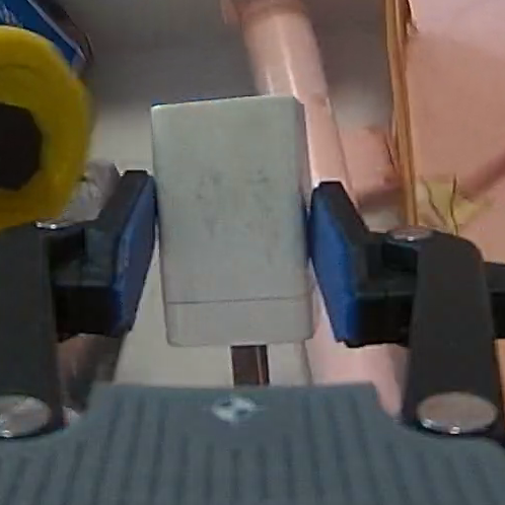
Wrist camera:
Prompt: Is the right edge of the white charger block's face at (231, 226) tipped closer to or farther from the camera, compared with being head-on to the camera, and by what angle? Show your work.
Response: Normal (right, down, forward): [-0.11, -0.03, -0.99]
Result: closer to the camera by 8°

